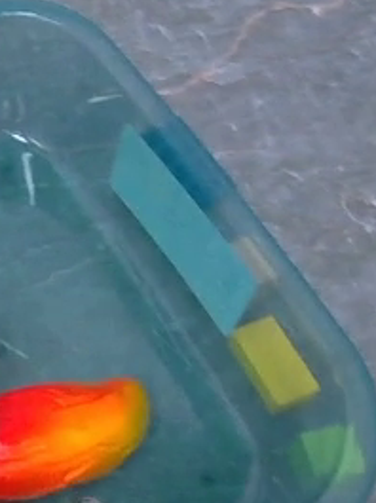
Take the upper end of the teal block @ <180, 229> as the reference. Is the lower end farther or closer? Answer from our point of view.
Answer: Closer.
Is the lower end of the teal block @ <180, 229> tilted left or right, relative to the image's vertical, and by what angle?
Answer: Right by 37°.
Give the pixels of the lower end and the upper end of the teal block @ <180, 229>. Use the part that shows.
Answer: <249, 320> and <111, 138>
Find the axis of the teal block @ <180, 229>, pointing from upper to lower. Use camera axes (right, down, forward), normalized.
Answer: (0.54, 0.73, -0.43)
